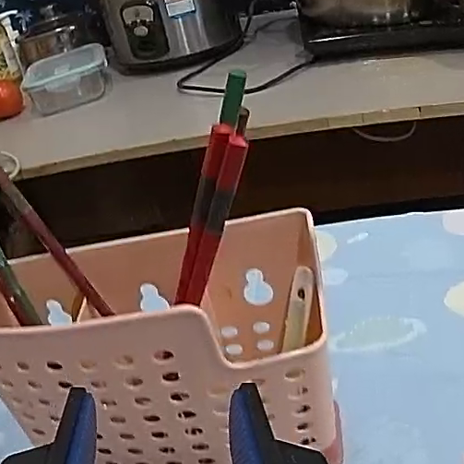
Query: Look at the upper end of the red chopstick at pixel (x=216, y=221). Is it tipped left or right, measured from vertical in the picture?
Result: Right
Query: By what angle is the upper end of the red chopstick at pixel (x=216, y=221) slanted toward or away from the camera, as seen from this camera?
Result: Toward by 37 deg
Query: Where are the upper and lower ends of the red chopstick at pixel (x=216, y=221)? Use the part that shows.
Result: (x=240, y=137) and (x=190, y=305)
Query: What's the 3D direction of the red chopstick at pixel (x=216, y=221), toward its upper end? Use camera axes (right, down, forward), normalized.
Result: x=0.25, y=-0.77, z=-0.59
